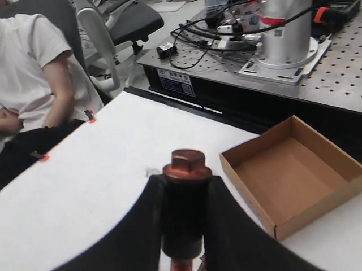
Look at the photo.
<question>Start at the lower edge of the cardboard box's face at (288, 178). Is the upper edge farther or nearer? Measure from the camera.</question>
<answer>Farther</answer>
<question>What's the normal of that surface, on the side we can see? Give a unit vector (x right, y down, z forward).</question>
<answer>x=-0.28, y=-0.68, z=-0.67</answer>
